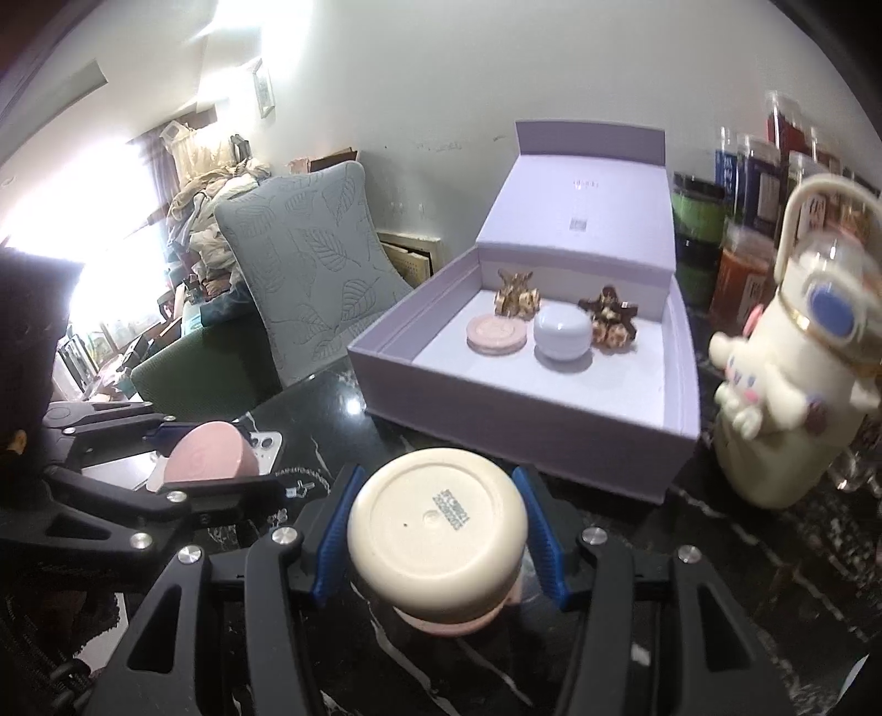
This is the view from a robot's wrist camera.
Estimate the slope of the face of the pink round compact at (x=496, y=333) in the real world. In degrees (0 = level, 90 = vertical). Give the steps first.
Normal (right, down, forward): x=-0.14, y=-0.75, z=-0.64
Up: x=-0.13, y=-0.79, z=-0.60
Result: 4°.
